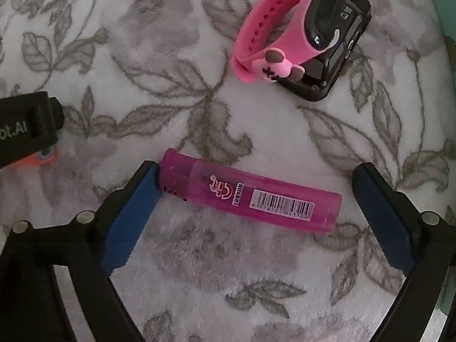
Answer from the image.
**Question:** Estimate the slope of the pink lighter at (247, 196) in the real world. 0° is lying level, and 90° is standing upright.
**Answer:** 0°.

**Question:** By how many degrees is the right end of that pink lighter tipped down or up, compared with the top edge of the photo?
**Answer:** 16° down.

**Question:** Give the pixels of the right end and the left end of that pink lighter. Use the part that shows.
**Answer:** (337, 216) and (159, 166)

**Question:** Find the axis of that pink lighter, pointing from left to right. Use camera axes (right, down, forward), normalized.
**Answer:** [0.95, 0.28, -0.11]

